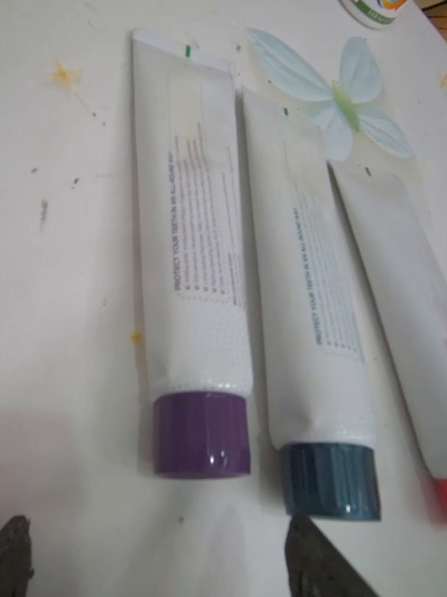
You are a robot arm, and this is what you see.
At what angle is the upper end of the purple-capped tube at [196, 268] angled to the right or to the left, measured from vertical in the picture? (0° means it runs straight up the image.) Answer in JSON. {"direction": "left", "degrees": 2}
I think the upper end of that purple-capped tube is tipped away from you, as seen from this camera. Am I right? Yep.
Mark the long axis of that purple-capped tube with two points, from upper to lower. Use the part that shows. [187, 24] and [203, 478]
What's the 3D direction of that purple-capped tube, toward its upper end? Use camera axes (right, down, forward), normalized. [-0.07, -0.88, 0.48]
